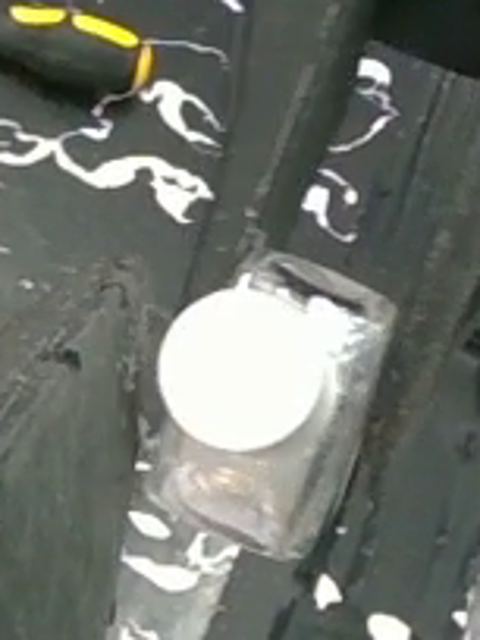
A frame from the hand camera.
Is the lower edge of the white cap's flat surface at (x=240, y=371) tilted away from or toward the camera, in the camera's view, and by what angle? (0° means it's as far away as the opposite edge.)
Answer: Toward the camera by 2 deg.
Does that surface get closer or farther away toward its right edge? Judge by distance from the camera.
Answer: Closer.
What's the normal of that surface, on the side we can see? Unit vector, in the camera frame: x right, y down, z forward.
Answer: x=-0.15, y=-0.07, z=-0.99
